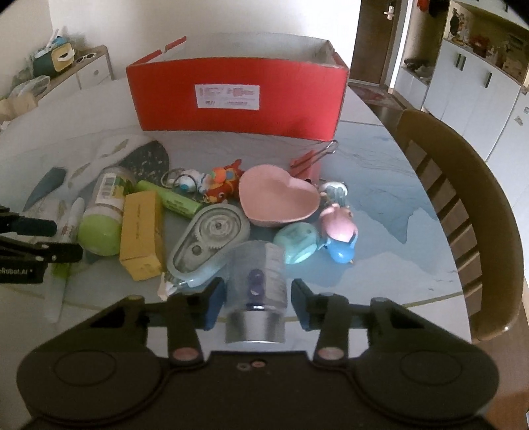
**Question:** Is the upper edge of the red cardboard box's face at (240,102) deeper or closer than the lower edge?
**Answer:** closer

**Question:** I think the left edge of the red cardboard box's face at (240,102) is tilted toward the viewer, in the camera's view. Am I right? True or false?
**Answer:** false

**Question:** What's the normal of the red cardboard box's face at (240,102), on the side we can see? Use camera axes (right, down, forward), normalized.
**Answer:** [-0.13, 0.81, -0.57]

